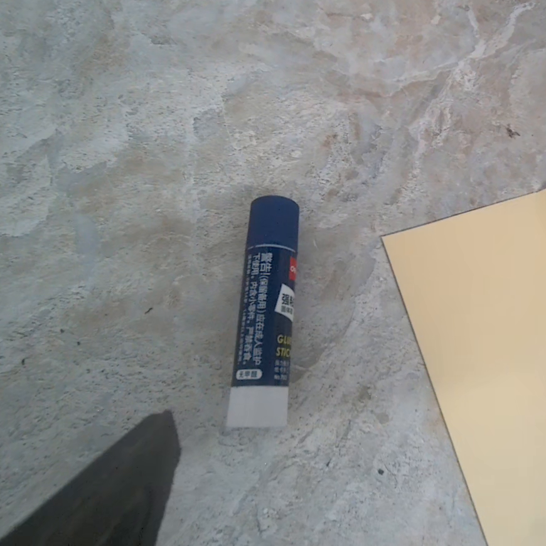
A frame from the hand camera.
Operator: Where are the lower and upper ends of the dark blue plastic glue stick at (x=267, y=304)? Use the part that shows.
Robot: (x=256, y=427) and (x=277, y=195)
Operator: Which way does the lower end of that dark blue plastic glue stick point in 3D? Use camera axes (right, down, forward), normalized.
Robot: [-0.06, 0.96, -0.26]
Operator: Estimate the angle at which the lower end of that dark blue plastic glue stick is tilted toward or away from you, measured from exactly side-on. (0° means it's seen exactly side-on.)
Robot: 12° toward me
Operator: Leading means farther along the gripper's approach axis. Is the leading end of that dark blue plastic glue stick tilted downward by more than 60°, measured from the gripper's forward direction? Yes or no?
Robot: no
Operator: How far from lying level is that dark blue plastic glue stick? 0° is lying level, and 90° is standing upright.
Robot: 0°
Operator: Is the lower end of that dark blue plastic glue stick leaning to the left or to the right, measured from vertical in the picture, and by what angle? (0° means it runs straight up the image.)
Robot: 5° to the left
